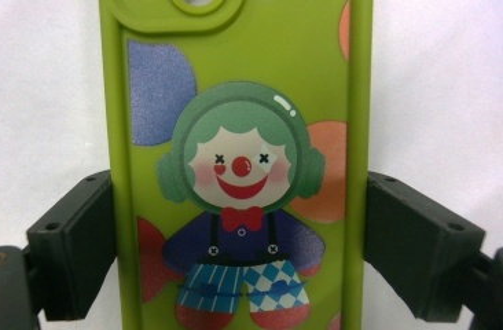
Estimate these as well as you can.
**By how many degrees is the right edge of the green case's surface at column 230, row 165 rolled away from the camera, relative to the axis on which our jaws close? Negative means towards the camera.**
0

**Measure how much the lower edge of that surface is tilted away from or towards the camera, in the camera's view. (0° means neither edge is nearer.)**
away from the camera by 8°

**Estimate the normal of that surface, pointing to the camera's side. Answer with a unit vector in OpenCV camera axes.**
(0.13, 0.13, -0.98)

